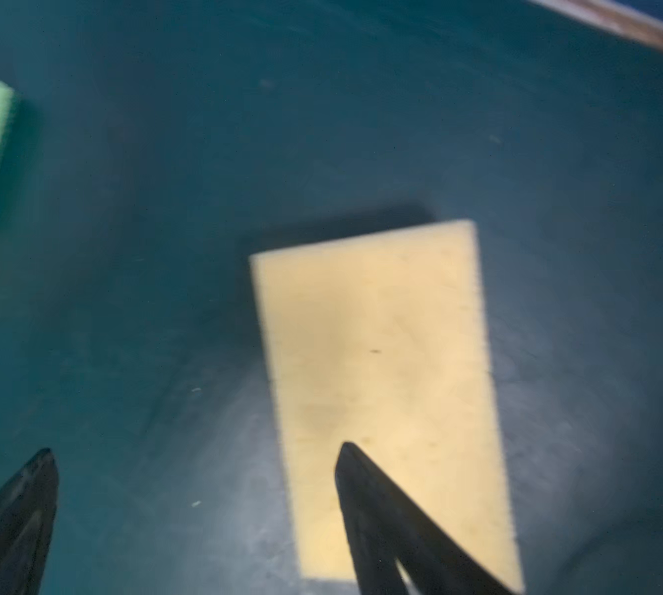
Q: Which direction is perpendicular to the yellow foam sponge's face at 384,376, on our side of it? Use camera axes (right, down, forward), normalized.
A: [0.13, 0.14, -0.98]
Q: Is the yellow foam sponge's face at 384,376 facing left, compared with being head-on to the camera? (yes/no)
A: no
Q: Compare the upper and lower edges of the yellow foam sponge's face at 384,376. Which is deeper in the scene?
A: lower
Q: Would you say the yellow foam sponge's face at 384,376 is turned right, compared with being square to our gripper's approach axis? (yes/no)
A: no
